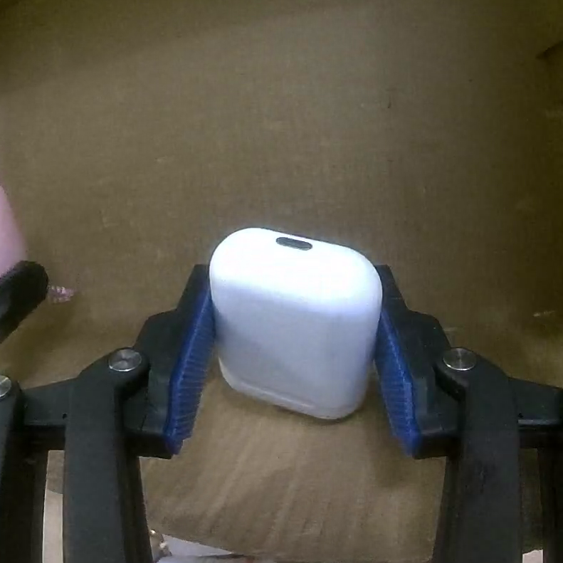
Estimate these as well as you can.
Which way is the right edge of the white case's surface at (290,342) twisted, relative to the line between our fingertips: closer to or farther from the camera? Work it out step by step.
Normal (right, down, forward): (-0.37, 0.52, -0.77)
Line between the fingertips: (1.00, 0.01, -0.02)
Result: closer to the camera
